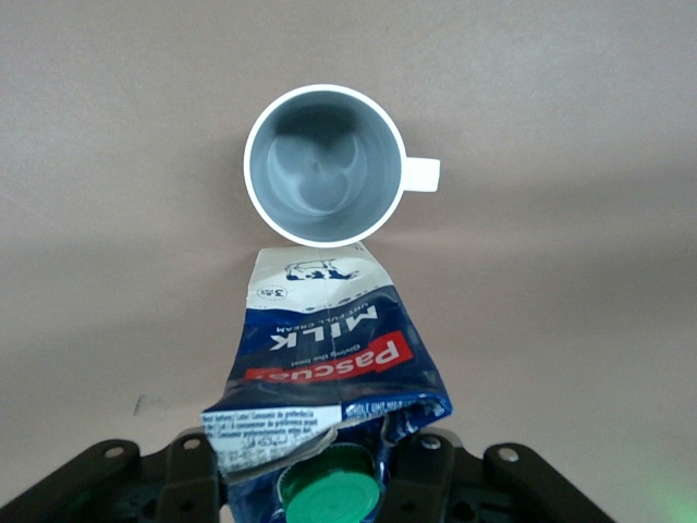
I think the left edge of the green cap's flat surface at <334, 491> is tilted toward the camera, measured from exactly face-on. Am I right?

yes

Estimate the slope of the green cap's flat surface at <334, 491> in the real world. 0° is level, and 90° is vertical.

6 degrees

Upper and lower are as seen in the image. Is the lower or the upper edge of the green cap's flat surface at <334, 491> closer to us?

upper

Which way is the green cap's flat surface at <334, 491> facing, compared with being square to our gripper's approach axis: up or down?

down

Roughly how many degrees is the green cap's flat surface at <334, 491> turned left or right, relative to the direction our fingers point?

right by 12 degrees

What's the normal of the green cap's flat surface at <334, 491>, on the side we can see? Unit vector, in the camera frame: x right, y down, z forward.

(0.19, 0.30, -0.94)

